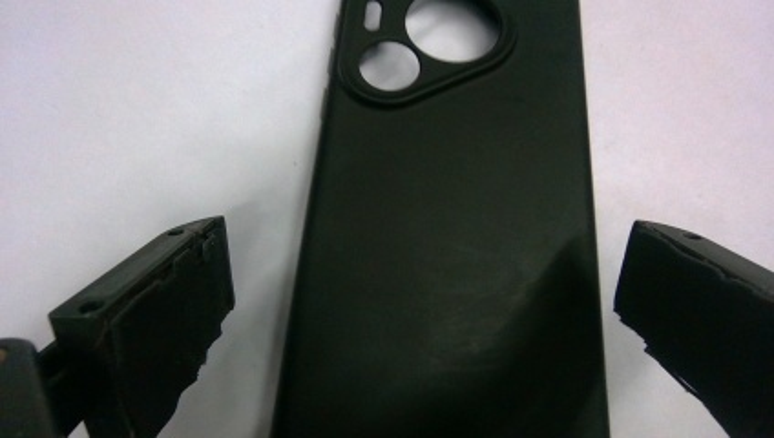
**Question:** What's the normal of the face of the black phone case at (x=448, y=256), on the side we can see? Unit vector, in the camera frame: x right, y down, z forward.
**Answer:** [0.03, -0.27, -0.96]

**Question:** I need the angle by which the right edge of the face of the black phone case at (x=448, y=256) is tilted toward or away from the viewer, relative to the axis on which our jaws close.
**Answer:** 2° away.

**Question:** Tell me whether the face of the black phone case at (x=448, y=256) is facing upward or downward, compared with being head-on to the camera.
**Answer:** Up.

